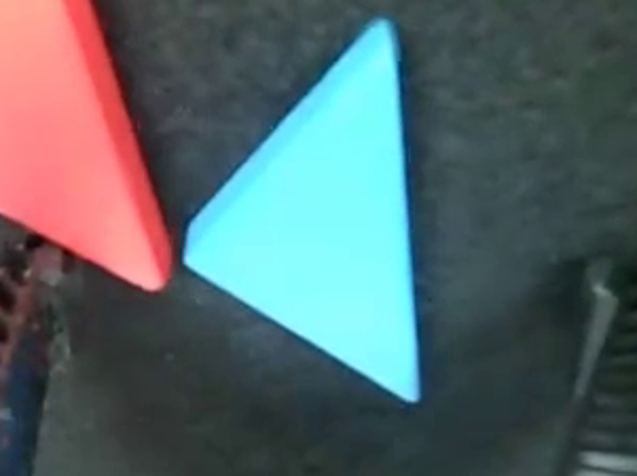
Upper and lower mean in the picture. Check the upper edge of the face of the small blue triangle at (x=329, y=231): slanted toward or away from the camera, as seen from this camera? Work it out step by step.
Normal (right, down, forward): (0.06, 0.55, -0.83)
Result: toward
